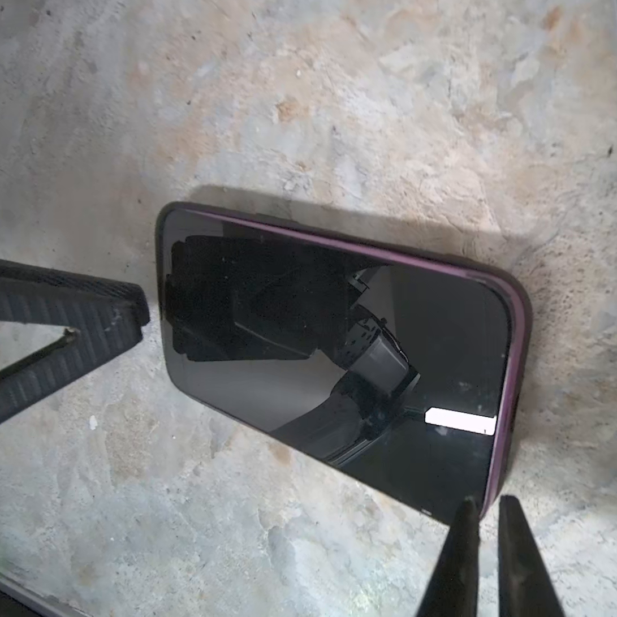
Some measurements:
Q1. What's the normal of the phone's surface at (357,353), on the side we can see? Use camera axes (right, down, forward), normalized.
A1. x=-0.73, y=0.16, z=-0.66

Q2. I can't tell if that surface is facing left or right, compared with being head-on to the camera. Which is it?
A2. Left

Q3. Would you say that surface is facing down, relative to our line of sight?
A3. Yes

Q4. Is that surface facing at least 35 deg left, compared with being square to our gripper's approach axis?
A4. No

